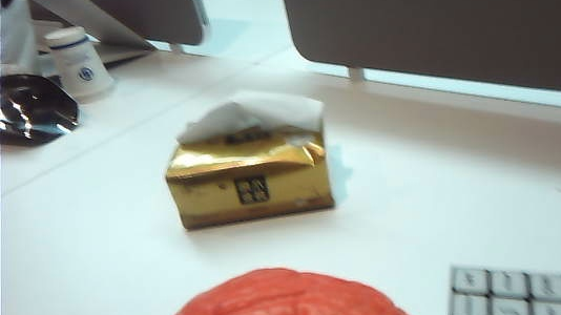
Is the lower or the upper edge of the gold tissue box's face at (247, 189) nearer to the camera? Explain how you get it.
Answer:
Normal (right, down, forward): x=-0.05, y=0.45, z=-0.89
Result: upper
